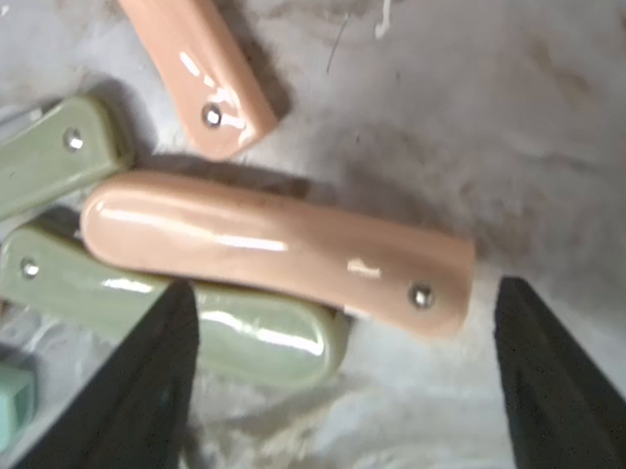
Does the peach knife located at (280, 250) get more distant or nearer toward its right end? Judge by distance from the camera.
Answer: Nearer.
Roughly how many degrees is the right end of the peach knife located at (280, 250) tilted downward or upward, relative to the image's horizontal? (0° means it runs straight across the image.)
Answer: 13° downward.
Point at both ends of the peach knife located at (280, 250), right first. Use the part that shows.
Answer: (472, 294) and (84, 204)
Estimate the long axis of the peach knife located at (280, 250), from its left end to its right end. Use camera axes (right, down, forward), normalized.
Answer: x=0.96, y=0.20, z=-0.20
